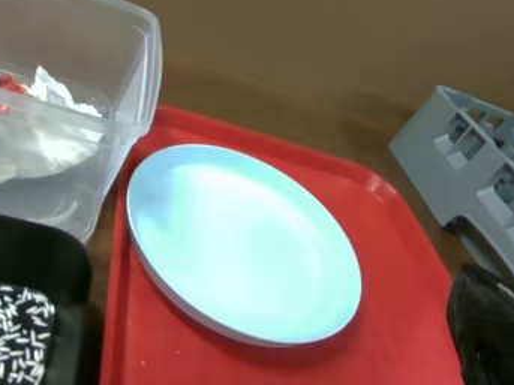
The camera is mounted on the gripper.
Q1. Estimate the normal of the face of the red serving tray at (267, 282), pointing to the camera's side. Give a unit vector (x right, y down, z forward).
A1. (0.44, -0.71, -0.55)

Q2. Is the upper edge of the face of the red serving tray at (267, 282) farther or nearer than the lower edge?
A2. farther

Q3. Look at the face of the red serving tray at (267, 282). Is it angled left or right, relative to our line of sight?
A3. right

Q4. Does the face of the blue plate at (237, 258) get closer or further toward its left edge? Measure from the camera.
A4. closer

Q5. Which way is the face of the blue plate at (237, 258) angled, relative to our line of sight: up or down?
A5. up

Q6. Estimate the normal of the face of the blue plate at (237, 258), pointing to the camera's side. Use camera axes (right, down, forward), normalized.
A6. (0.43, -0.72, -0.55)

